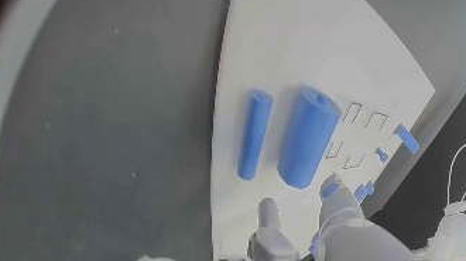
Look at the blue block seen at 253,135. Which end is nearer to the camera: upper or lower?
the upper end
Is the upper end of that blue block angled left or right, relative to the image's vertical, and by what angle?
12° right
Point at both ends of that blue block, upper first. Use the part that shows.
264,92 and 245,179
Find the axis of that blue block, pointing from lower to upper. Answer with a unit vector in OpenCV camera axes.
(0.14, -0.85, -0.50)
